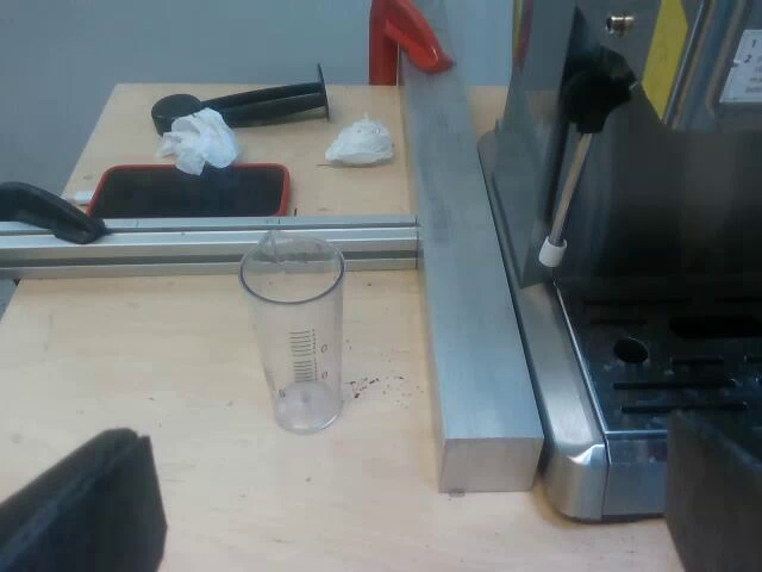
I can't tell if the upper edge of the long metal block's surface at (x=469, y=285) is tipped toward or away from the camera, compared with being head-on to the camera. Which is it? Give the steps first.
Normal (right, down, forward): [-0.03, -0.72, -0.69]
Result: Away from the camera
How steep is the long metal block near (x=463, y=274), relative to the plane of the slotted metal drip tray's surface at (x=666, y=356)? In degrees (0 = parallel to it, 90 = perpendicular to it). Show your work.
Ends: upper (x=429, y=53); lower (x=499, y=492)
Axis, lower to upper (right, down, forward): [-0.03, -0.69, 0.72]
Other normal: [0.02, -0.72, -0.69]
Result: 0 deg
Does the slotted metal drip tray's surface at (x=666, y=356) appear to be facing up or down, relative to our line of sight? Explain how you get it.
Normal (right, down, forward): [0.02, -0.72, -0.69]
Result: Up
